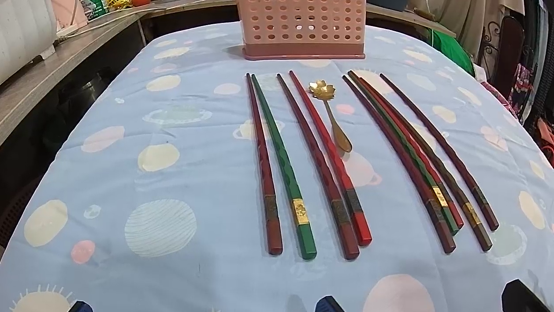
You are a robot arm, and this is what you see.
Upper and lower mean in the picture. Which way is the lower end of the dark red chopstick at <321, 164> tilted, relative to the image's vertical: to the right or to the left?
To the right.
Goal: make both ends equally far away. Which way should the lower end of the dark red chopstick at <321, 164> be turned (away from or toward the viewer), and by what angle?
Turn it away from the viewer by 53 degrees.
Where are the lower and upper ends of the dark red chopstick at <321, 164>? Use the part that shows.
<353, 259> and <277, 74>
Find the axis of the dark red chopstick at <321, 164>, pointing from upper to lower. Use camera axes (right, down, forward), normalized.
[0.16, 0.62, -0.76]
